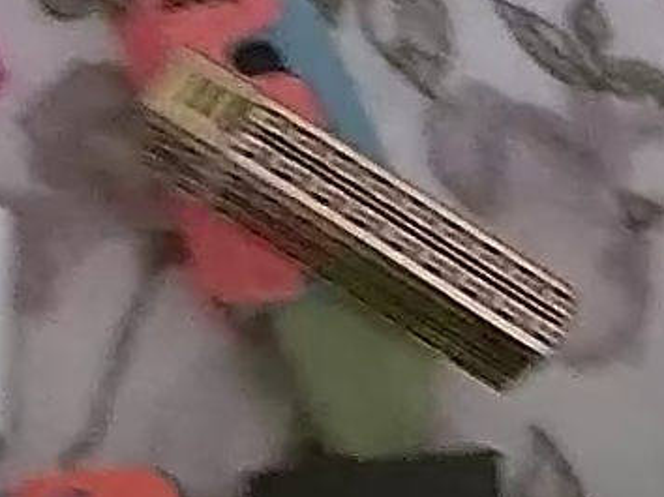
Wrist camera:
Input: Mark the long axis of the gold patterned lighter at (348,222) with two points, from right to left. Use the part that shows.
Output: (549,358) and (145,88)
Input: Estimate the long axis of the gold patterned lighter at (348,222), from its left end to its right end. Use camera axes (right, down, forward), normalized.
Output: (0.83, 0.55, 0.05)
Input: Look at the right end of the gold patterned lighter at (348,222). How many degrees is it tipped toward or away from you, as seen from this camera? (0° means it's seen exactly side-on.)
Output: 3° away
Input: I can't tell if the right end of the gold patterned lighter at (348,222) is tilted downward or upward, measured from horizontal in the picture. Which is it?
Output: down
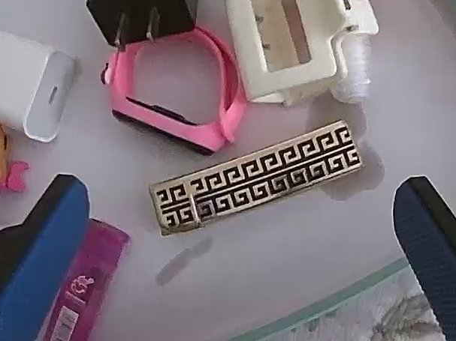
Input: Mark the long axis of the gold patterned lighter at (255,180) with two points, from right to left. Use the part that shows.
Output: (355,141) and (154,215)
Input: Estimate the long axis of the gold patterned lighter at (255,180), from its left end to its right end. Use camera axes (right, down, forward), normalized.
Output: (0.93, -0.34, -0.14)
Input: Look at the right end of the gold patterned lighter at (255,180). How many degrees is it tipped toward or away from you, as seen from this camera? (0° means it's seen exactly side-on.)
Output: 6° toward
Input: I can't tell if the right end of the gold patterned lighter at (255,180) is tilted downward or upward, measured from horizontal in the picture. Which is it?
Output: up
